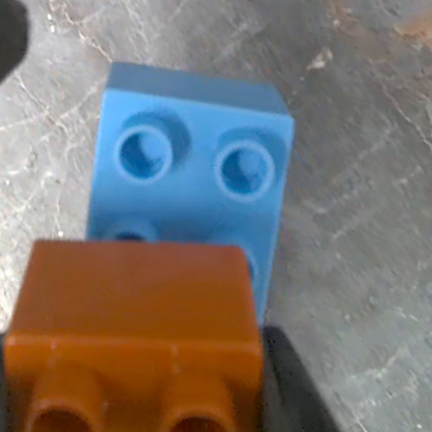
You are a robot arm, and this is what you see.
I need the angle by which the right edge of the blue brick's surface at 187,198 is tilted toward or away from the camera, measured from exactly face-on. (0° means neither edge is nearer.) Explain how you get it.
Normal (right, down, forward): [0.12, 0.35, -0.93]
Result: away by 5 degrees
